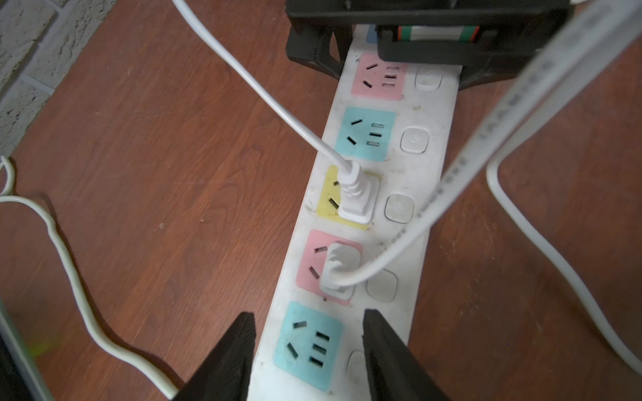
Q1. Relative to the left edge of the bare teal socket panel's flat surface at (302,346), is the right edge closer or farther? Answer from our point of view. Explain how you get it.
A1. Normal (right, down, forward): [-0.24, -0.26, -0.94]
Result: closer

